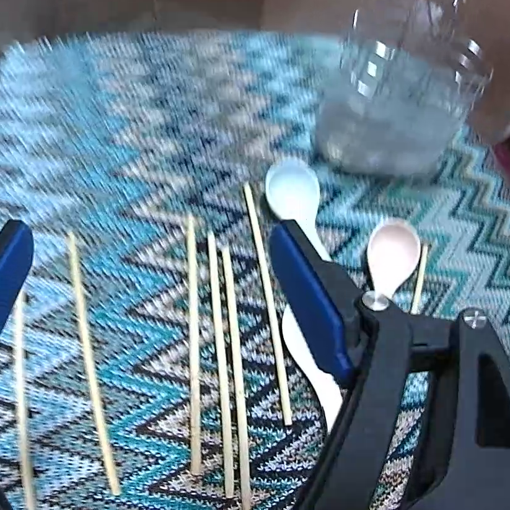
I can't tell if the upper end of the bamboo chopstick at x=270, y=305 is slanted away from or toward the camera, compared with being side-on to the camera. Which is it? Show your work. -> Ends: upper x=245, y=182; lower x=288, y=426
Axis, lower to upper (right, down, forward): [-0.19, -0.90, 0.40]
Result: away from the camera
